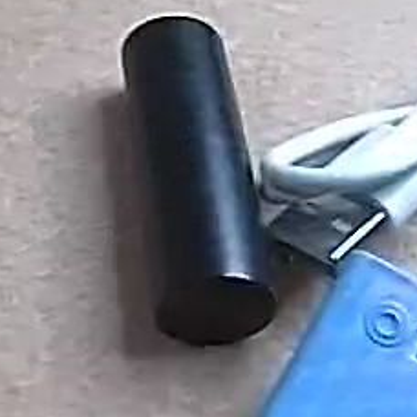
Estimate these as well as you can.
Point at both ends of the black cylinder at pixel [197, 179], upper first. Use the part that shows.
[171, 15] and [220, 344]
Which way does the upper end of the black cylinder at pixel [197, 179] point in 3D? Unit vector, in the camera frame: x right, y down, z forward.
x=-0.10, y=-0.81, z=0.57
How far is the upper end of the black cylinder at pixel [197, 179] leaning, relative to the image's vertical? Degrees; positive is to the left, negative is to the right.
8
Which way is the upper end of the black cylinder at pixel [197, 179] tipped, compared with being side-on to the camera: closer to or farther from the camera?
farther
